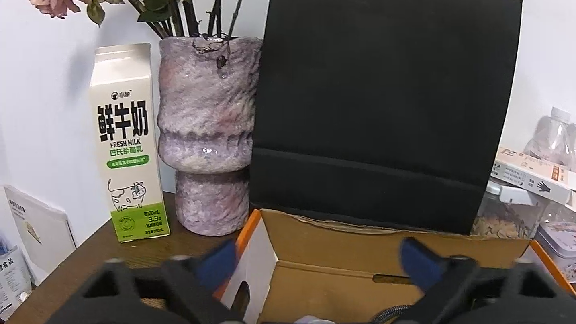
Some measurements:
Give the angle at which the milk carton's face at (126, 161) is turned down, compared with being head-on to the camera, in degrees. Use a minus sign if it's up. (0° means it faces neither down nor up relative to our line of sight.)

20

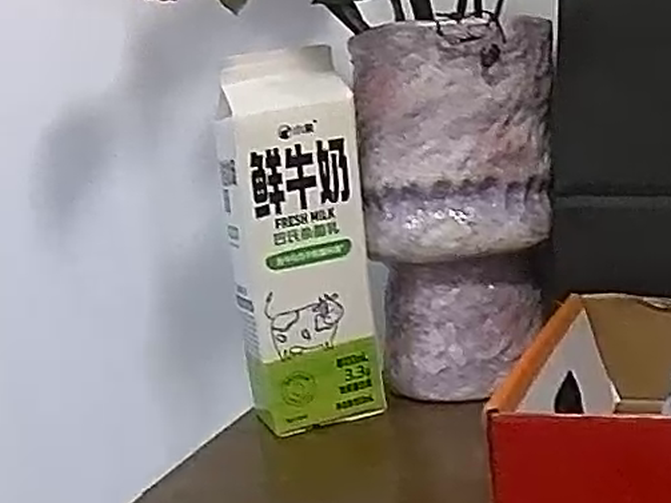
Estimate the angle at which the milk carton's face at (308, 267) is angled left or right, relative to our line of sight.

13° right

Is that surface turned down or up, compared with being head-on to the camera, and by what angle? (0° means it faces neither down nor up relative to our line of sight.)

5° down

